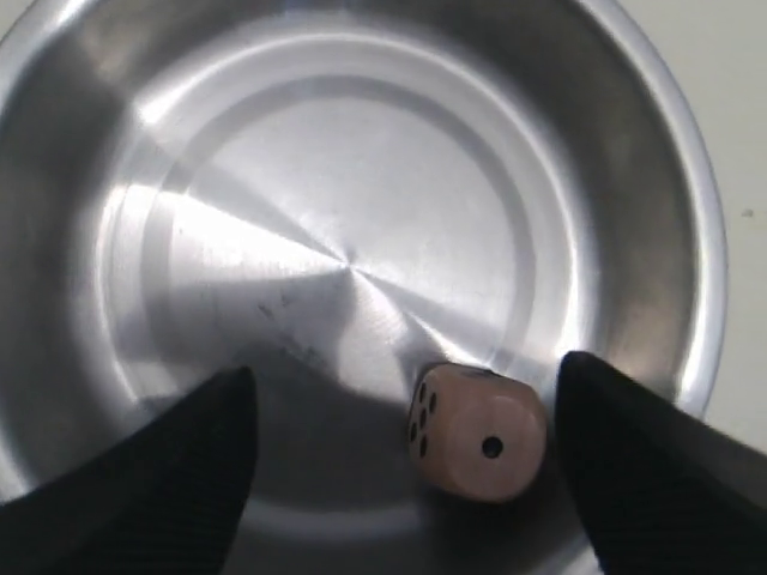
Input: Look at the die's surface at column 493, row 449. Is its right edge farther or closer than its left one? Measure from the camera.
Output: farther
